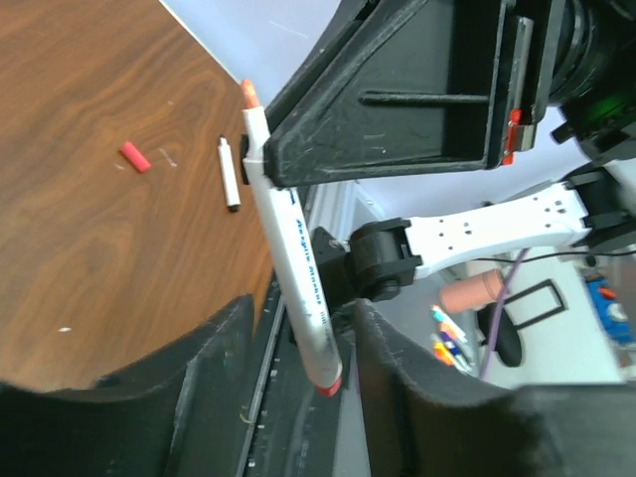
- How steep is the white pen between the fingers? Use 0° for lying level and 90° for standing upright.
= 24 degrees
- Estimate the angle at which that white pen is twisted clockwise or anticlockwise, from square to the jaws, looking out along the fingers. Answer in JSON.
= {"direction": "anticlockwise", "degrees": 15}
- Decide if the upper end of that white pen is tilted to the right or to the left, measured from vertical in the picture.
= left
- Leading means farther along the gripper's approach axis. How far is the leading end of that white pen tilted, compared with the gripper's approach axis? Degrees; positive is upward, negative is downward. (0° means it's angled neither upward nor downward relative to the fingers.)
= 67
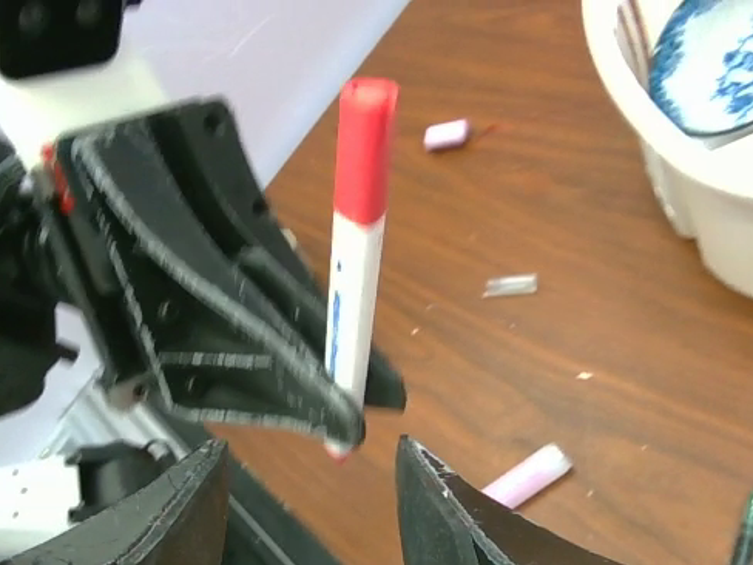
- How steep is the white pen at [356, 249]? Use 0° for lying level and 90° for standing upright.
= 54 degrees
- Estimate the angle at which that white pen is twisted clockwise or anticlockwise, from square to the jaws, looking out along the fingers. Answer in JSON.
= {"direction": "clockwise", "degrees": 1}
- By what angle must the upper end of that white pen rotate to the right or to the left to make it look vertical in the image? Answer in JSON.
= {"turn": "left", "degrees": 4}
